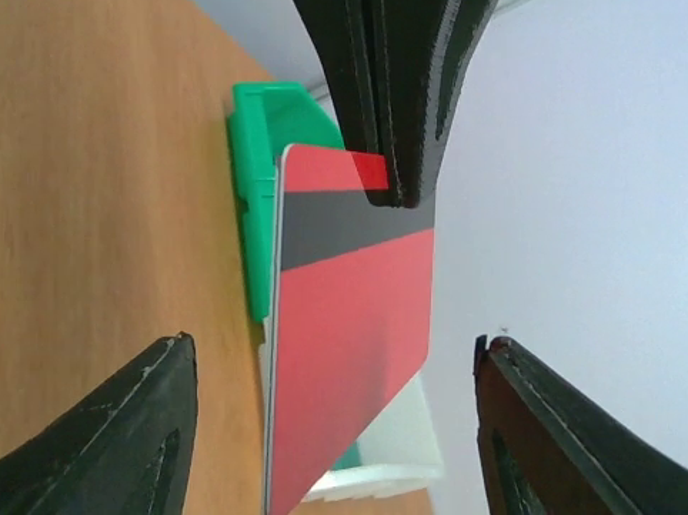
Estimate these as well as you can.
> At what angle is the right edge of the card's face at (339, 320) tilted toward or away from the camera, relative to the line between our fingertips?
66° away.
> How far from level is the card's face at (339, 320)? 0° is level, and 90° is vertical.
26°.
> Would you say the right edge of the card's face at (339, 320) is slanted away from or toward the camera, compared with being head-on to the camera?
Away.
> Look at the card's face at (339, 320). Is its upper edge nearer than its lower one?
Yep.
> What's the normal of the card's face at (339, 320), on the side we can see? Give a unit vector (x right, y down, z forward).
(0.92, 0.08, -0.39)
